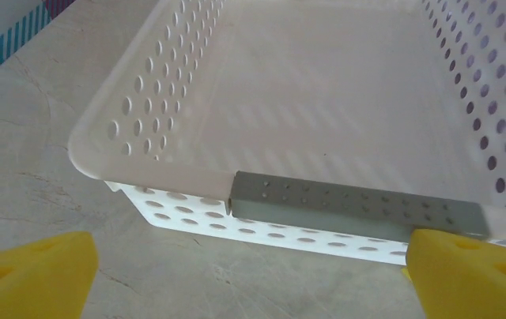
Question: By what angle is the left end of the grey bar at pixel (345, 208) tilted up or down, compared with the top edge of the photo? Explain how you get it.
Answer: Ends: left (230, 196); right (488, 224)
Result: 6° up

